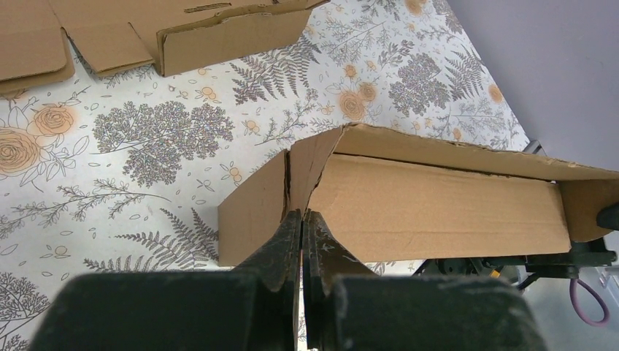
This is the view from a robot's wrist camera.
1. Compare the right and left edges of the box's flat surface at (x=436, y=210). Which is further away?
Right.
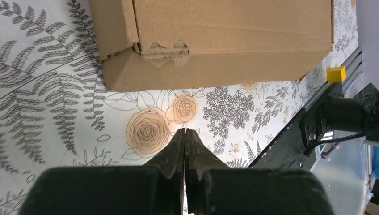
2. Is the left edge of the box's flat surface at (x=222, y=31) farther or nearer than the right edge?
Nearer.
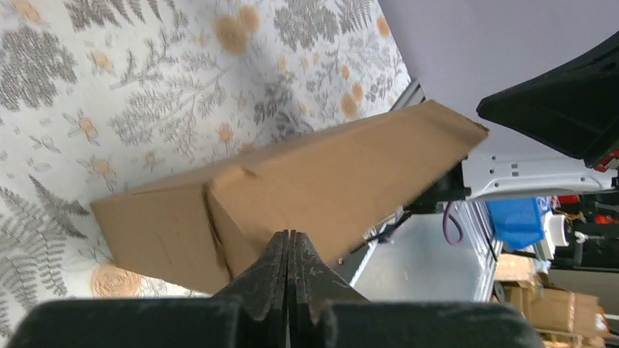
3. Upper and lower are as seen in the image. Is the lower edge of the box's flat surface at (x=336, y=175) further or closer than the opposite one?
Closer.
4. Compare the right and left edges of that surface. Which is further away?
Right.
